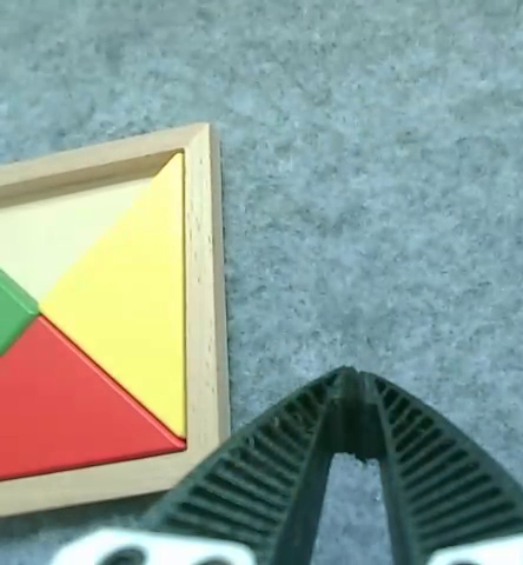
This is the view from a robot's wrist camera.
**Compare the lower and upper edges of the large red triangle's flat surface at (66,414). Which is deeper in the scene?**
The upper edge.

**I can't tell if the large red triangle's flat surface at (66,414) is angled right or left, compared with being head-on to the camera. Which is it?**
Left.

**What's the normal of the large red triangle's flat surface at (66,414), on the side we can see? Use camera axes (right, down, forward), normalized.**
x=-0.36, y=-0.33, z=-0.88

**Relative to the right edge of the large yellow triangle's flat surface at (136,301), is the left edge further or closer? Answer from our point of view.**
Further.

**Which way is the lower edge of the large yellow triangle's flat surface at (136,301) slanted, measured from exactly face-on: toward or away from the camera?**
Toward the camera.

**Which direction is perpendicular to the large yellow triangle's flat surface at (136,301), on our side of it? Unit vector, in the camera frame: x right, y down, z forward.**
x=-0.34, y=-0.34, z=-0.87

